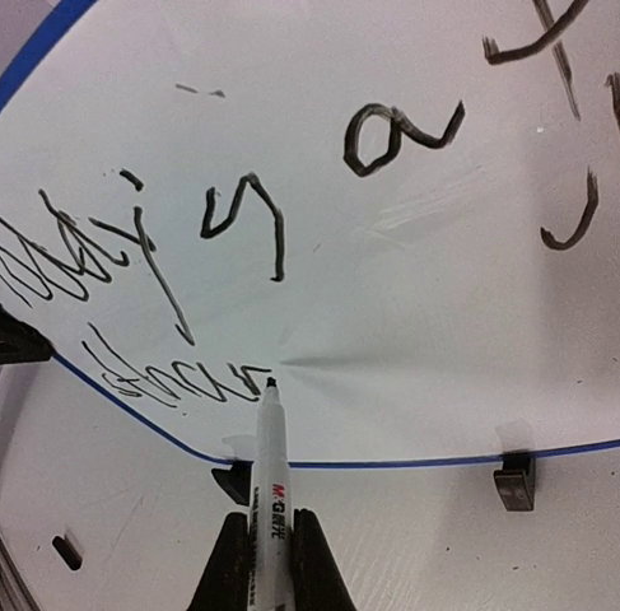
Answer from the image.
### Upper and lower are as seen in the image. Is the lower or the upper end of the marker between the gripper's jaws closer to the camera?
The lower end

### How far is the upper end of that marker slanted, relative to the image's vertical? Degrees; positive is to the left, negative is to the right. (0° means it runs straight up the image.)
0

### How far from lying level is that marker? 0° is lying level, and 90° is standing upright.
27 deg

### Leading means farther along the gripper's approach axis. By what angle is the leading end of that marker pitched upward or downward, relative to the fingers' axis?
Downward by 1 deg

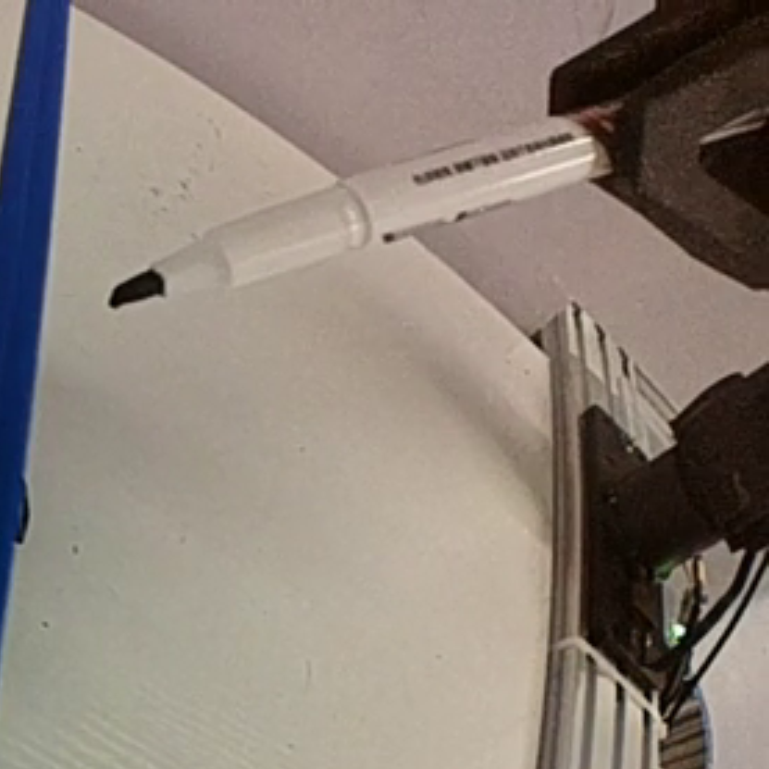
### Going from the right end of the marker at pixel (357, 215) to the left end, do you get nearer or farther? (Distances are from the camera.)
Nearer

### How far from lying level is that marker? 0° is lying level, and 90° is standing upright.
31 deg

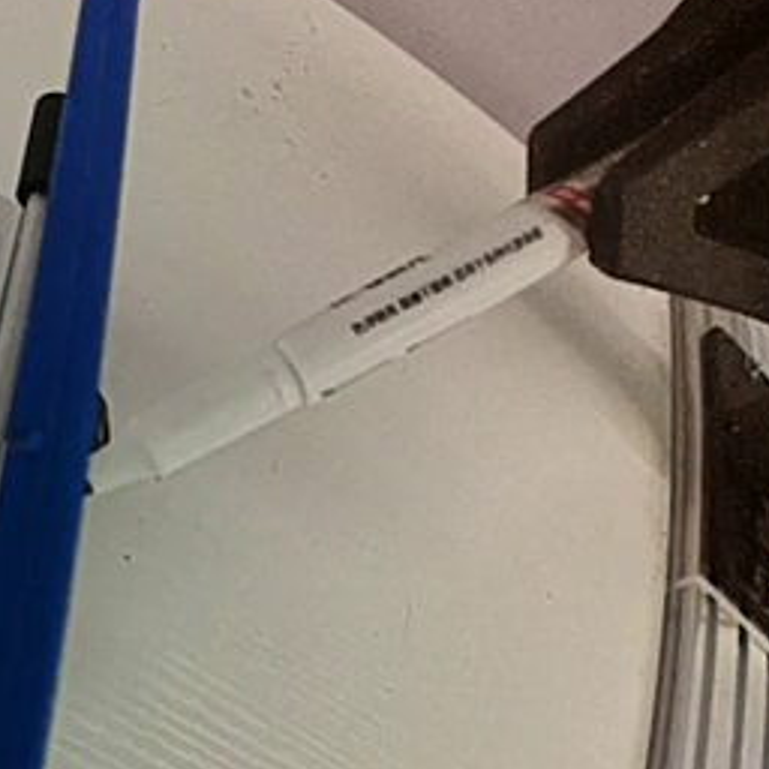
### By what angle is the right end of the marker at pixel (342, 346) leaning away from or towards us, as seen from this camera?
Away from us by 15 deg

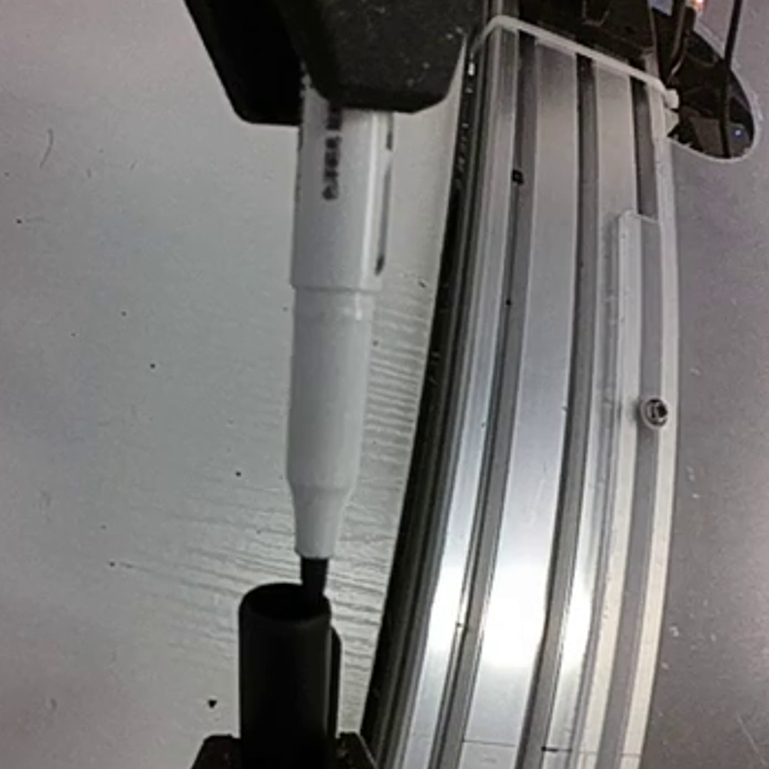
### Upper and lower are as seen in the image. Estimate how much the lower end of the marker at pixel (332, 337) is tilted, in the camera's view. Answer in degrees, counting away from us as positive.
8

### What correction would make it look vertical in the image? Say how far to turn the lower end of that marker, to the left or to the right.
Turn it to the right by 4 deg

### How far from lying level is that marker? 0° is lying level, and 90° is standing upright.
28 deg

